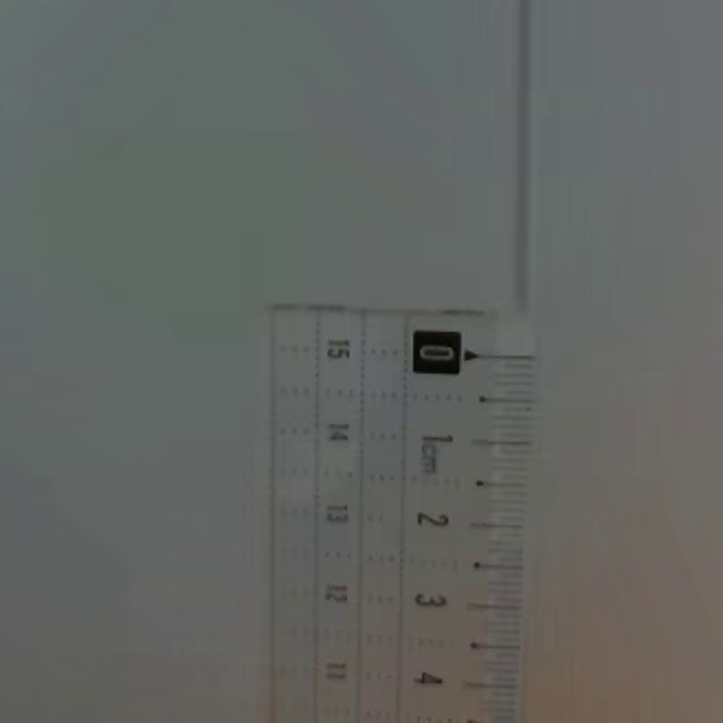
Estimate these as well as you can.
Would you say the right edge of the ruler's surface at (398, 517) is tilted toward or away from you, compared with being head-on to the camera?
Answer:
away
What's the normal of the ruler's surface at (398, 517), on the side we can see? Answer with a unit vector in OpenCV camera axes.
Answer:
(0.66, 0.03, -0.75)
